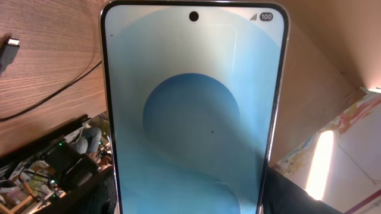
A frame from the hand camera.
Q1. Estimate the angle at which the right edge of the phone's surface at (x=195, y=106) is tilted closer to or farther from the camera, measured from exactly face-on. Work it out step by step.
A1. Normal (right, down, forward): [-0.01, 0.27, -0.96]
Result: 1° farther

